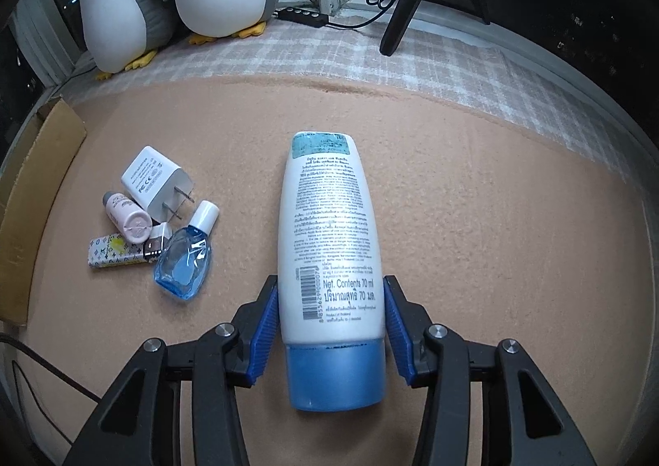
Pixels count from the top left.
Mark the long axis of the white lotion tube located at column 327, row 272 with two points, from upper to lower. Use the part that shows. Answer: column 320, row 130 and column 335, row 411
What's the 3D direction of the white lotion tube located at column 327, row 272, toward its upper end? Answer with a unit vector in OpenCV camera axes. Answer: [-0.05, -0.94, 0.33]
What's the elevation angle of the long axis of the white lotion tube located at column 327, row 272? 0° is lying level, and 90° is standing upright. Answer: 0 degrees
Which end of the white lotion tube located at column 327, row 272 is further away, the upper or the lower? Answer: the upper end
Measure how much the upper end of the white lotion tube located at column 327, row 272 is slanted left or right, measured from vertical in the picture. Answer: 3 degrees left
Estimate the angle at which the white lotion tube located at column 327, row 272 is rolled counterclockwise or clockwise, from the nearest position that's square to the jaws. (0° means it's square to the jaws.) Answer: 4 degrees counterclockwise
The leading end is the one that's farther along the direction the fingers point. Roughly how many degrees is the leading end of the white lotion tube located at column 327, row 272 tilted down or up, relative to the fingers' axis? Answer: 52 degrees up
